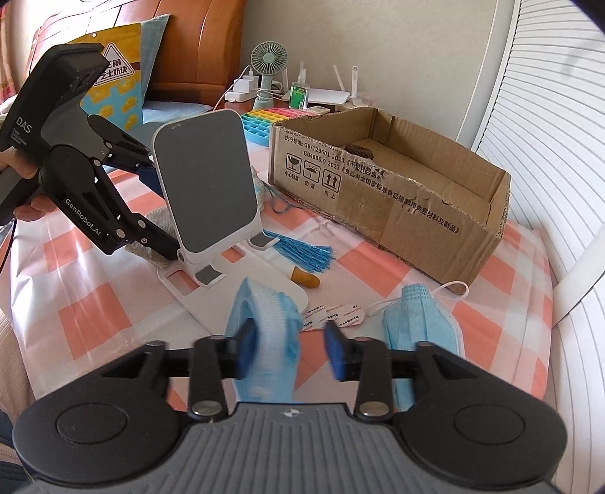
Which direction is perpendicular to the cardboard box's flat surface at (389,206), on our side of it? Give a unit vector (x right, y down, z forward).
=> (-0.63, 0.47, -0.62)
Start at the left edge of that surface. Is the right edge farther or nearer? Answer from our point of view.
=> nearer
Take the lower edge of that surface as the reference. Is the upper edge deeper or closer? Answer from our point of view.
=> closer
